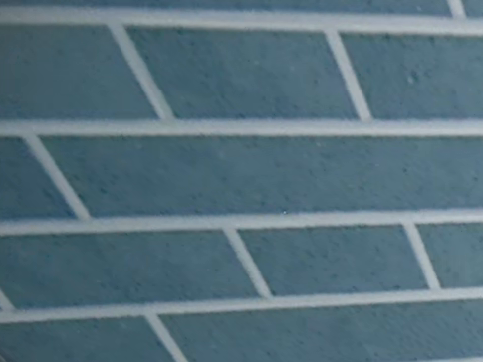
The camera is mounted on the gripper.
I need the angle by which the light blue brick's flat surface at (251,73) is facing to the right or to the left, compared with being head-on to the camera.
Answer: to the left by 20 degrees
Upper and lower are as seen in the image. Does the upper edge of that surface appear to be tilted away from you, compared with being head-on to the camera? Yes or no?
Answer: no
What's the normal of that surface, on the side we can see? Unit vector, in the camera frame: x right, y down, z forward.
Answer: [-0.35, 0.30, -0.89]
